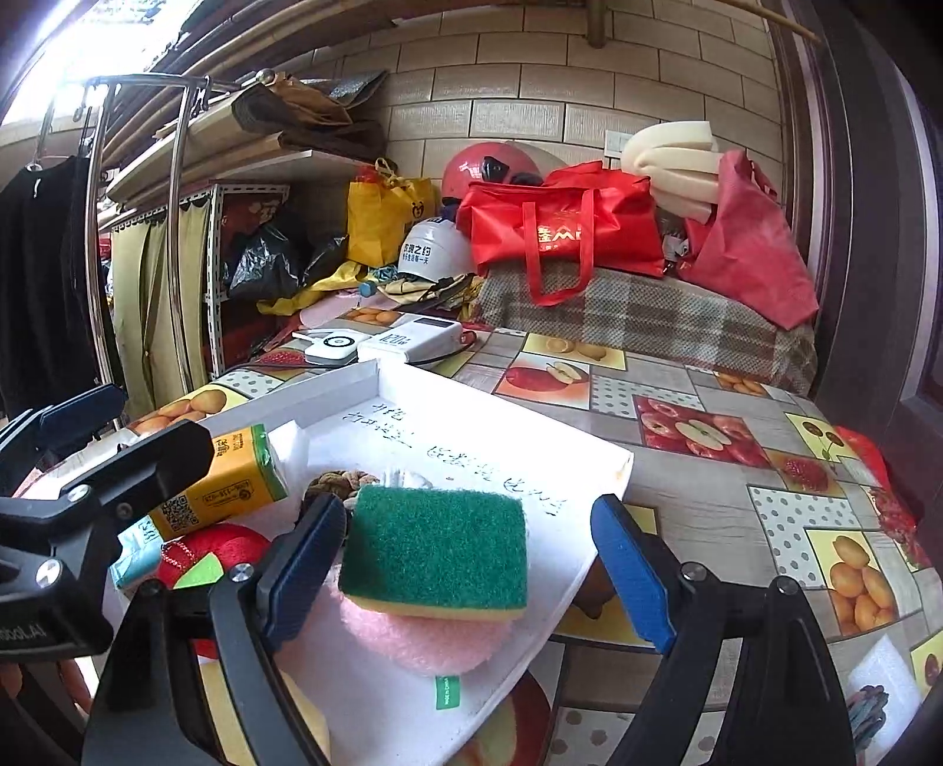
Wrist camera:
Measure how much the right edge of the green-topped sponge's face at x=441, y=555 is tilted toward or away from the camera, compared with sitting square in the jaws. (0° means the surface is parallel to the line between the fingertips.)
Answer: Away from the camera by 3°.
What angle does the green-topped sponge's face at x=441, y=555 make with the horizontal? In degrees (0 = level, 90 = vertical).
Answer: 20°.
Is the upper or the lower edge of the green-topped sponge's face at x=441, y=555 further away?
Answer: The upper edge.
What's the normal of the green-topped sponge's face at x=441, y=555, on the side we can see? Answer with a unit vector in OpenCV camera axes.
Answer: x=0.06, y=-0.70, z=-0.71
